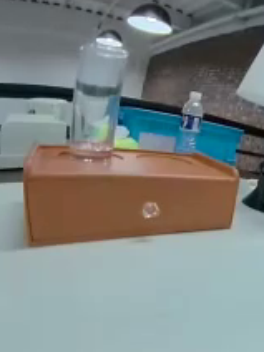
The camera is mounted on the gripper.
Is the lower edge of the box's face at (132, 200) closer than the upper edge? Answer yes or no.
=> No
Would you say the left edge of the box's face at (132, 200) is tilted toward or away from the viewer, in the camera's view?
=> Toward
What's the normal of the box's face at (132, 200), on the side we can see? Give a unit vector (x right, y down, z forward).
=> x=0.24, y=0.20, z=-0.95
